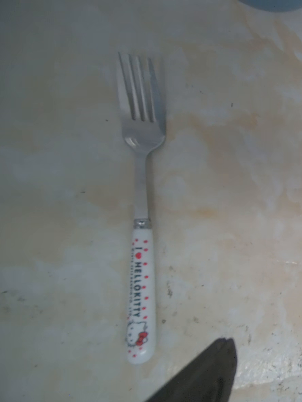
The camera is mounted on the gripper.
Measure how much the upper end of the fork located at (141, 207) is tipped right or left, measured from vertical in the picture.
0°
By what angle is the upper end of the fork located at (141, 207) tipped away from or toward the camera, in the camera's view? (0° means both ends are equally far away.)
Away from the camera by 4°
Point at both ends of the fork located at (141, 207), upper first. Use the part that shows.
(142, 51) and (142, 364)
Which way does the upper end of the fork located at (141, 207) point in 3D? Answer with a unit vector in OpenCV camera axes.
x=0.01, y=-1.00, z=0.07
